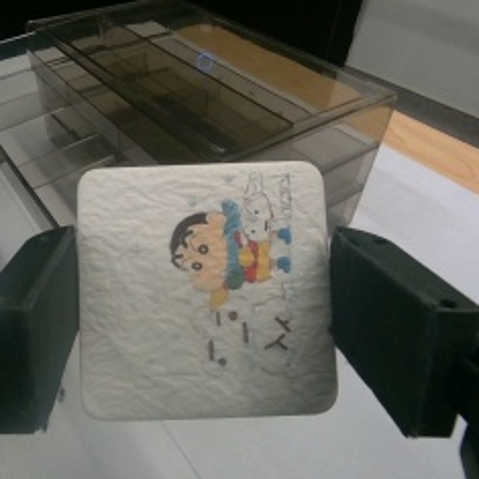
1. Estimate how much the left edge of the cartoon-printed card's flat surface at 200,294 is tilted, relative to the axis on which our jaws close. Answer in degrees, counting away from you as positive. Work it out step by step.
Normal (right, down, forward): [0.12, -0.11, -0.99]
Line between the fingertips: [0.98, 0.00, 0.17]
Result: 3
